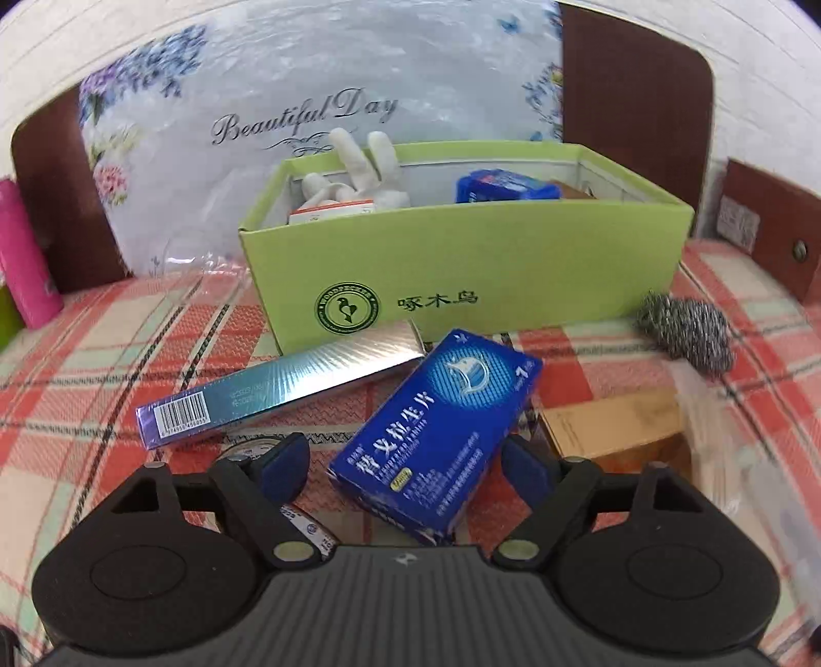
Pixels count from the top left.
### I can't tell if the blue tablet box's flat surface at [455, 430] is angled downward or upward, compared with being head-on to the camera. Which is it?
Upward.

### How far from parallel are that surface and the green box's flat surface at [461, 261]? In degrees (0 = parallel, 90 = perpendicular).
87 deg.

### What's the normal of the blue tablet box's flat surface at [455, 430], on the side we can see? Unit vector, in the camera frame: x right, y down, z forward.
x=-0.03, y=-0.71, z=-0.70

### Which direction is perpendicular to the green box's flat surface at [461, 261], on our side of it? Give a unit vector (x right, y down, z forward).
x=0.14, y=0.65, z=-0.75

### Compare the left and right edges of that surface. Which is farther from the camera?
The right edge.

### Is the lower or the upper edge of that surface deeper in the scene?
The lower edge.

